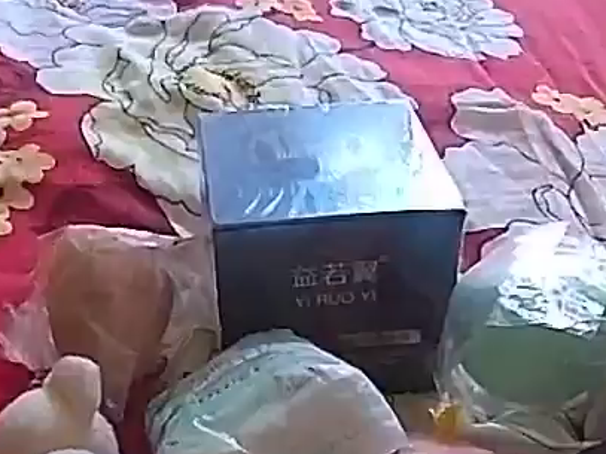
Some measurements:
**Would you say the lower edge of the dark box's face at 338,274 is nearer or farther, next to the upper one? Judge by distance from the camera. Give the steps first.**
Normal (right, down, forward): (0.15, 0.52, -0.84)
Result: farther

